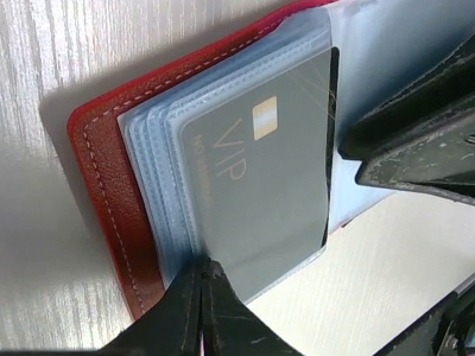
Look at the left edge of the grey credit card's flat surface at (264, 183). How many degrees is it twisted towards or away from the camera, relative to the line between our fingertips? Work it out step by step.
Normal (right, down, forward): x=0.66, y=0.40, z=-0.64
Line between the fingertips: x=1.00, y=0.00, z=0.06
Result: 38 degrees towards the camera
